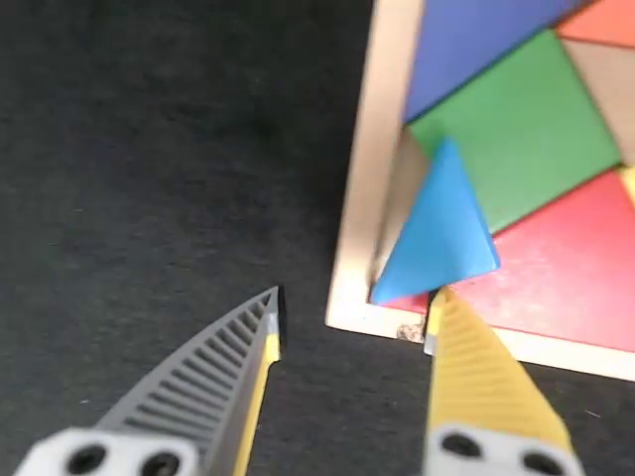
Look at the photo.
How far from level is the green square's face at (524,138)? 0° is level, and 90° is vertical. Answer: 2°
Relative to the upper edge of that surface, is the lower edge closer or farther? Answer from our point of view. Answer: farther
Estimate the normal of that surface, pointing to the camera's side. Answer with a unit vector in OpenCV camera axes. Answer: (-0.10, 0.41, -0.91)
